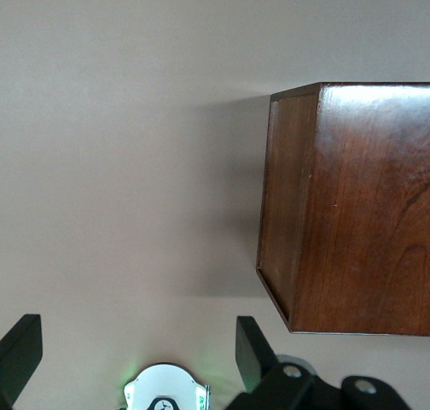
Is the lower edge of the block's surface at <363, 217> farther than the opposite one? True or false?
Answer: true
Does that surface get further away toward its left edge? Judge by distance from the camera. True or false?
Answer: false
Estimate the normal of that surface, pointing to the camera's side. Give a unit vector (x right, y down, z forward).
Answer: (0.12, 0.24, -0.96)
